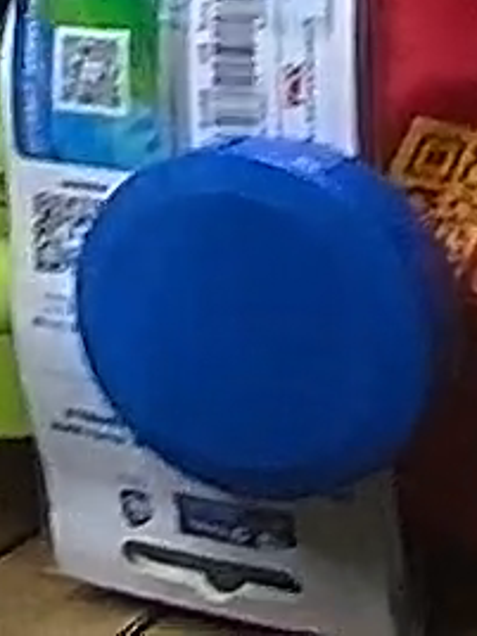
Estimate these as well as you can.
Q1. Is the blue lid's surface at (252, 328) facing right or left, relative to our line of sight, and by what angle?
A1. left by 29 degrees

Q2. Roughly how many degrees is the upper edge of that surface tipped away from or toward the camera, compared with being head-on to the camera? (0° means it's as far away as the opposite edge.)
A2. toward by 17 degrees

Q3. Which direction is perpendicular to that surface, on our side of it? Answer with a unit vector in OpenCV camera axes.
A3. [-0.48, 0.26, -0.84]

